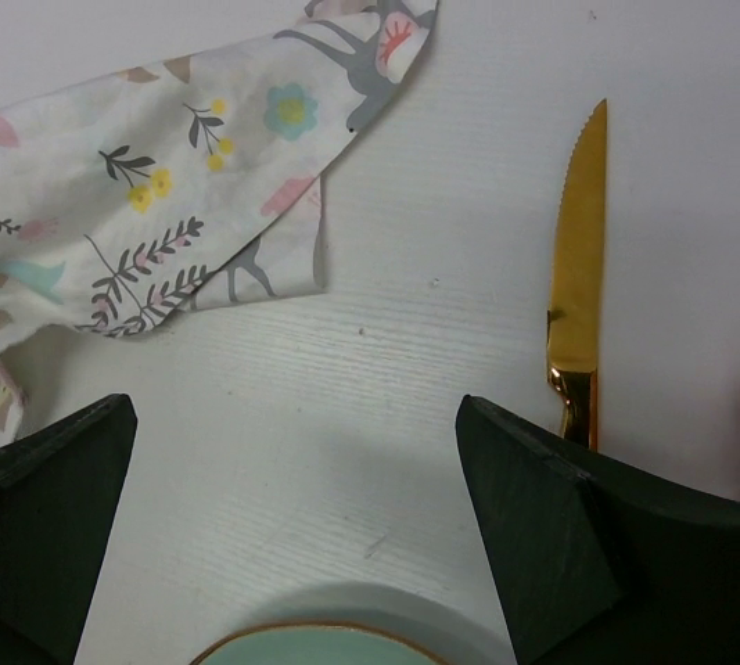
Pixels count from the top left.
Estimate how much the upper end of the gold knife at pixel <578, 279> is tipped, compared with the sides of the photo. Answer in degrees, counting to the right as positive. 3
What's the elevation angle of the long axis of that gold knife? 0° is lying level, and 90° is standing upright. 0 deg.
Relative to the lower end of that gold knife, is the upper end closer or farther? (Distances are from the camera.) Farther.
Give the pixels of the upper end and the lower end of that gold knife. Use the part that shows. <587, 103> and <568, 446>
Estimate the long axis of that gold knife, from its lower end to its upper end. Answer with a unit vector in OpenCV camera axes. x=0.09, y=-0.99, z=0.10
